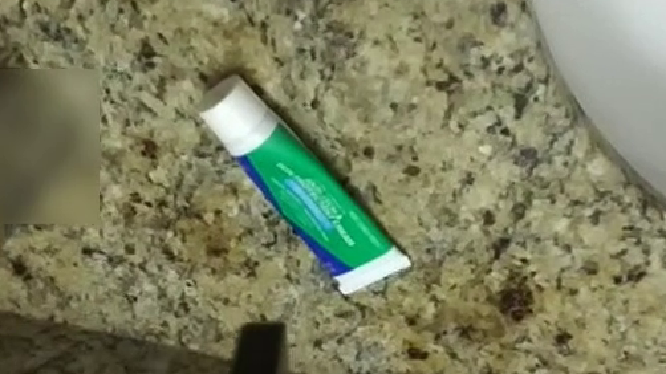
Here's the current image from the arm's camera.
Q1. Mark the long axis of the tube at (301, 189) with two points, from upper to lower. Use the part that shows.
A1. (213, 88) and (387, 287)

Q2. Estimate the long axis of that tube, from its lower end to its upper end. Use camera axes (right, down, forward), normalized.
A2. x=-0.57, y=-0.68, z=-0.46

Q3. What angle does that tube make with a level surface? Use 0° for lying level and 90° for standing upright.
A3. 7°

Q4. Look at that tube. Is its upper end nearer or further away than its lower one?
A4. nearer

